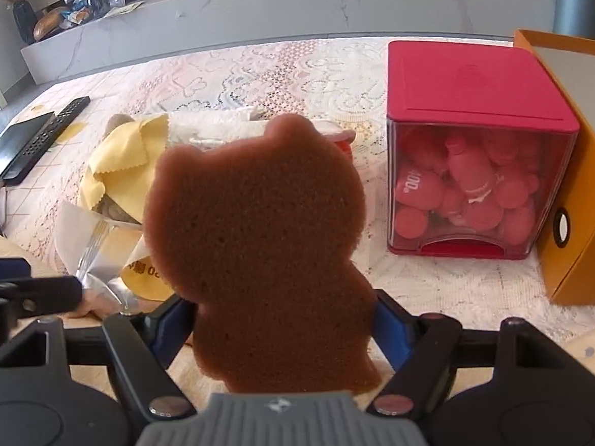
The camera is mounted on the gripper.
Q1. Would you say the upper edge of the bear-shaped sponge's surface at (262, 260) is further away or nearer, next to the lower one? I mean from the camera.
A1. Nearer.

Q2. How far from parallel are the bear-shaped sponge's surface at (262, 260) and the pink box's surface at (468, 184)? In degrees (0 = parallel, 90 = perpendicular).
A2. 34 degrees.

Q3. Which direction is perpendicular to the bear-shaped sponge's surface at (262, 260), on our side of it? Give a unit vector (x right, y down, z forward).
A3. (0.14, 0.27, -0.95)

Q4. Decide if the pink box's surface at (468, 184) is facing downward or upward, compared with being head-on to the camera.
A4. Downward.

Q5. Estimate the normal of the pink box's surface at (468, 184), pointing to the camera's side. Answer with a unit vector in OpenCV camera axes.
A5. (-0.20, 0.67, -0.72)

